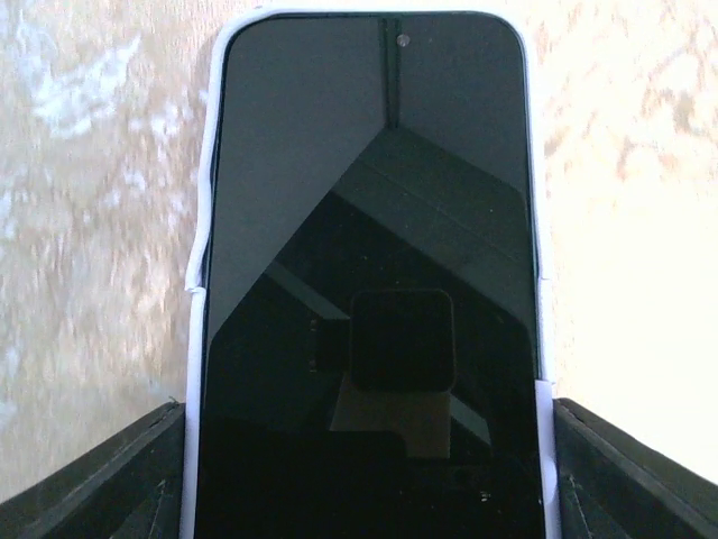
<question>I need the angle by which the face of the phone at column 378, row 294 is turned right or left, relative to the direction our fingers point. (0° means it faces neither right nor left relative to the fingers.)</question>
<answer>0 deg.</answer>
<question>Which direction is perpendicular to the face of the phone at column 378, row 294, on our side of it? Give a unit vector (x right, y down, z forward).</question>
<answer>x=-0.02, y=-0.18, z=-0.98</answer>
